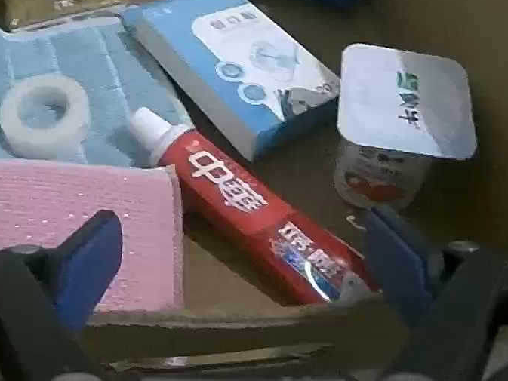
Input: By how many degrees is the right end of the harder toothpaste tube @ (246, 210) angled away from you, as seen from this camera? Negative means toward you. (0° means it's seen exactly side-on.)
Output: -17
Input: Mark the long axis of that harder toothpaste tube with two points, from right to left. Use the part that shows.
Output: (358, 306) and (136, 111)
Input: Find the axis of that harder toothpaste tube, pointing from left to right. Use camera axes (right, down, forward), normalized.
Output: x=0.72, y=0.63, z=-0.28
